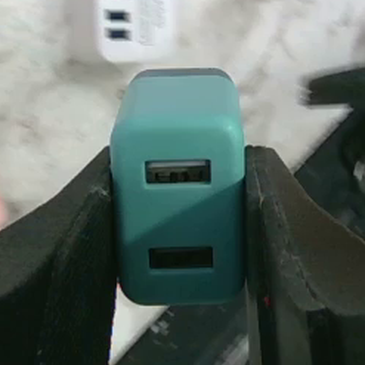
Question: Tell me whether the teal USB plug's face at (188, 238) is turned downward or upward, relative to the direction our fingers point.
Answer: Up

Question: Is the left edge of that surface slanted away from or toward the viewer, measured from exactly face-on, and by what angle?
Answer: 0°

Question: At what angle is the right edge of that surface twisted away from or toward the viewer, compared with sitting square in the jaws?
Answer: Away by 2°

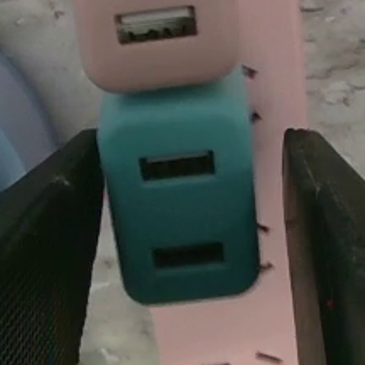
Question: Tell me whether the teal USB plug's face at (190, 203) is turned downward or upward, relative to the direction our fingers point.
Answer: Up

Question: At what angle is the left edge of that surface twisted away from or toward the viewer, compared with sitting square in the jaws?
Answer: Toward by 3°

